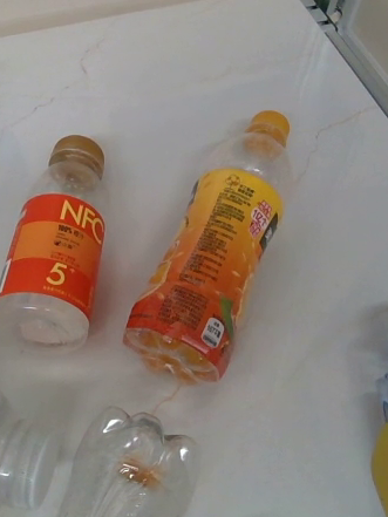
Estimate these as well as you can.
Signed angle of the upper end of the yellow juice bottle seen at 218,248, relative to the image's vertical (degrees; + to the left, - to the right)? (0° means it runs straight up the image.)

-23

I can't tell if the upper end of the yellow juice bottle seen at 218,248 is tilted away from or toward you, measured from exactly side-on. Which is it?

Away from me.

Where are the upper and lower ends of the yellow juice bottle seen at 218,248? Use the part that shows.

275,111 and 164,375

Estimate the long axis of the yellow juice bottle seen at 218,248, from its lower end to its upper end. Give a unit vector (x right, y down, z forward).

[0.35, -0.79, 0.51]

